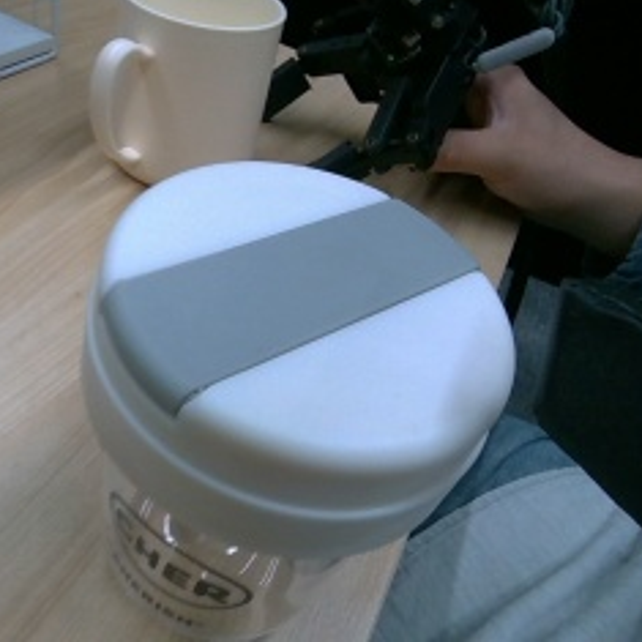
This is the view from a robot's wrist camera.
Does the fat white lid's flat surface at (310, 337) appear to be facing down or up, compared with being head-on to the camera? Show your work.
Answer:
Normal (right, down, forward): x=0.31, y=-0.66, z=-0.69
Result: Up
